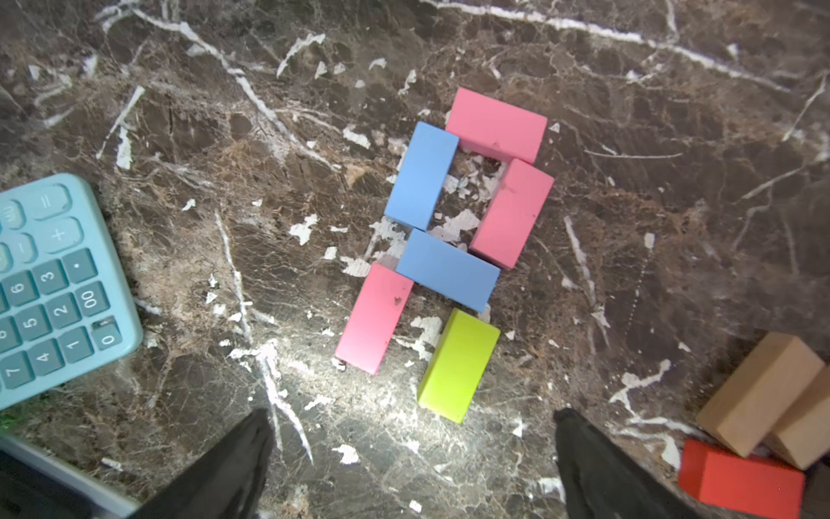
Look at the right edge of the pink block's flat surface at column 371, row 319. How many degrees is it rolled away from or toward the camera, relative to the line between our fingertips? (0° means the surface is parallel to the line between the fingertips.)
0°
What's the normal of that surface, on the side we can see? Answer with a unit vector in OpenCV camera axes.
(0.01, -0.03, -1.00)
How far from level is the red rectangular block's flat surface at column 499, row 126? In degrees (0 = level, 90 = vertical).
1°
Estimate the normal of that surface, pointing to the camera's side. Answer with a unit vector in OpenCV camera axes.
(0.00, -0.04, -1.00)
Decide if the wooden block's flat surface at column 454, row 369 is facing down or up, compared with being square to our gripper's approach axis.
up
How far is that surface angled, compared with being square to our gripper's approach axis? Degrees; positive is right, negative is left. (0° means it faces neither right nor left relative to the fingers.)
1
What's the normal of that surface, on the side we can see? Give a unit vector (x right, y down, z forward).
(0.03, -0.02, -1.00)
